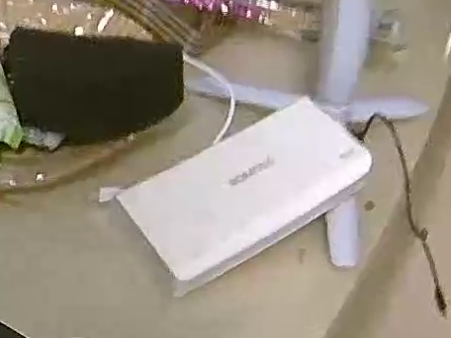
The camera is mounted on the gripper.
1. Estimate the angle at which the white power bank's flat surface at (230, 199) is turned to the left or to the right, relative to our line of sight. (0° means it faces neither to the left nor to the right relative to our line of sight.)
6 degrees right.
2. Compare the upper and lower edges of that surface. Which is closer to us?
Lower.
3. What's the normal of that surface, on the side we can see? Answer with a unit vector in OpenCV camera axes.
[0.07, -0.71, -0.70]
